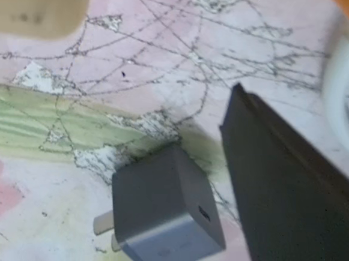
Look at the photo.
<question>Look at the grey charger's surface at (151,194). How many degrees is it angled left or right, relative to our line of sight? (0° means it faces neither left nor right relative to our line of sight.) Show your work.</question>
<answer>Normal (right, down, forward): (-0.43, -0.33, -0.84)
Result: 29° left</answer>
